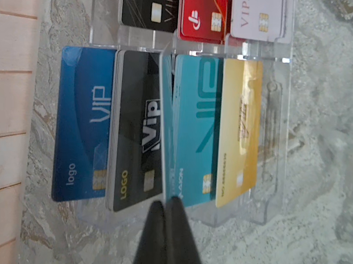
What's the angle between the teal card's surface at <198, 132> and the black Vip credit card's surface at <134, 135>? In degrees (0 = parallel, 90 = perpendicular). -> 17 degrees
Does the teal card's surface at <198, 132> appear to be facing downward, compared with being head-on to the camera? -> yes
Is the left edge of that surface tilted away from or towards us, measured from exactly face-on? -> towards us
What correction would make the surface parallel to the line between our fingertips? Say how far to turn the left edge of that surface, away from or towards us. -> turn it 26 degrees away from us
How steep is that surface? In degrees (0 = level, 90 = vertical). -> 59 degrees
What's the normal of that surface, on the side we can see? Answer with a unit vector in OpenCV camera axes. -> [0.49, 0.26, -0.83]
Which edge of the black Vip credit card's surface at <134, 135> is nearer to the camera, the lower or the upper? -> the upper edge
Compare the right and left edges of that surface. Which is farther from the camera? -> the right edge
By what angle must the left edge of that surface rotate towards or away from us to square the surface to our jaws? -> turn it 44 degrees away from us
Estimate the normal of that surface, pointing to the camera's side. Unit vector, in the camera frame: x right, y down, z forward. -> [0.72, 0.21, -0.66]
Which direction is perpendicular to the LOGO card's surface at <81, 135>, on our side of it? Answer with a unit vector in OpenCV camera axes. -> [0.39, 0.26, -0.88]
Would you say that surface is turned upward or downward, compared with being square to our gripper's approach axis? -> upward
